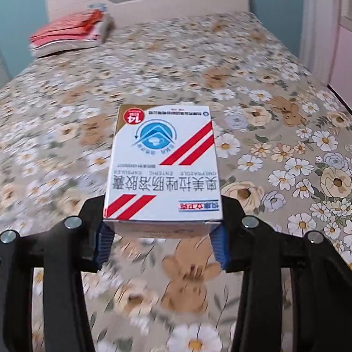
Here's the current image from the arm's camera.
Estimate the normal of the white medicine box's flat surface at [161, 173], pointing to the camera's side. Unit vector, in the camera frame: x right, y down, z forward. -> [0.05, -0.38, -0.92]
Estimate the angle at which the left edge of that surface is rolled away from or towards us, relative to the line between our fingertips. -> 0°.
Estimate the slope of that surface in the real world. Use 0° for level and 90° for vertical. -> 19°.
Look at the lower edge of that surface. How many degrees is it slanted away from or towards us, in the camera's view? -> 23° towards us.
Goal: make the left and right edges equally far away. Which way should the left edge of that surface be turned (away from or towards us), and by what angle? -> 0°.
